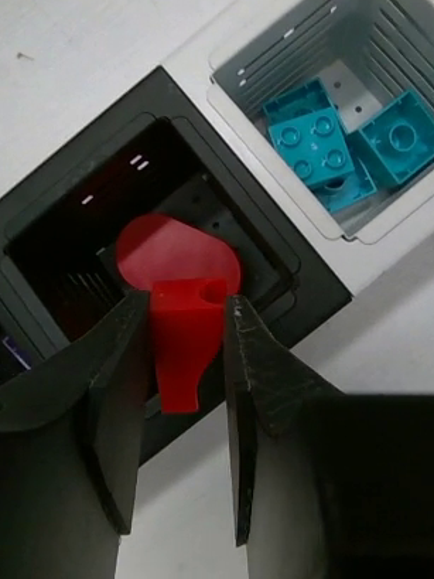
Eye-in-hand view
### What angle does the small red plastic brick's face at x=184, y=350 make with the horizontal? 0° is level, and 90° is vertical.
28 degrees

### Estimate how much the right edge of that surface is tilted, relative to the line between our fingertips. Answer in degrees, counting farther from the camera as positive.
2

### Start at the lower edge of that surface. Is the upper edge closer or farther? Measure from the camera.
closer

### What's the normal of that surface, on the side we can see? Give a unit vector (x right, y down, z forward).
x=0.04, y=0.49, z=-0.87

